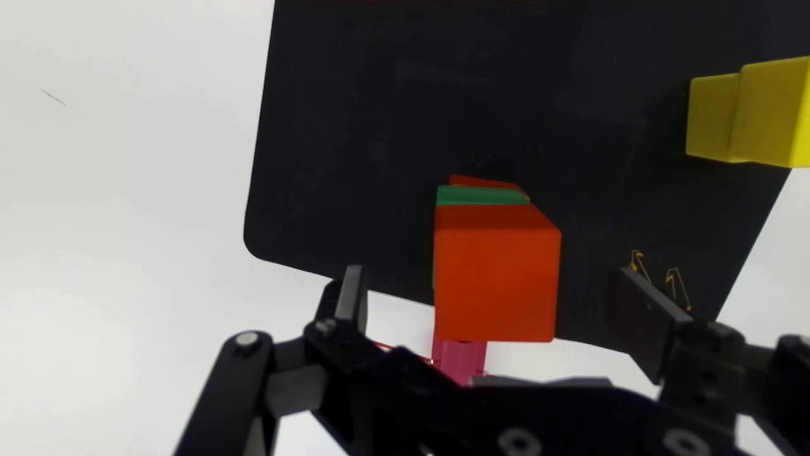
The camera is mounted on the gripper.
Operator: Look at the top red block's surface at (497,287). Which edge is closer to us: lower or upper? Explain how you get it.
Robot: Normal (right, down, forward): [-0.10, 0.27, -0.96]
Result: Upper
